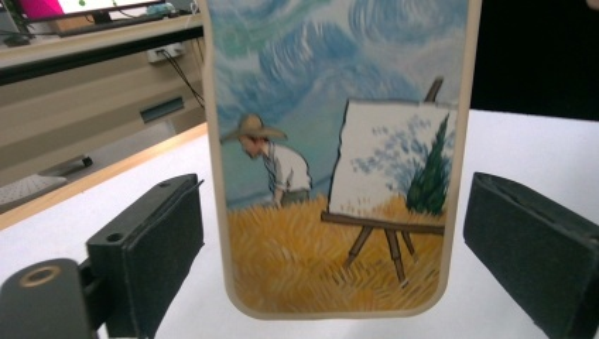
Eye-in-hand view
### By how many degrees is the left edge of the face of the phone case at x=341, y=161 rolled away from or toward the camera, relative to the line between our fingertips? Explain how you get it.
Normal (right, down, forward): x=-0.02, y=0.28, z=-0.96
Line between the fingertips: x=1.00, y=0.01, z=0.00
Result: Away by 1°

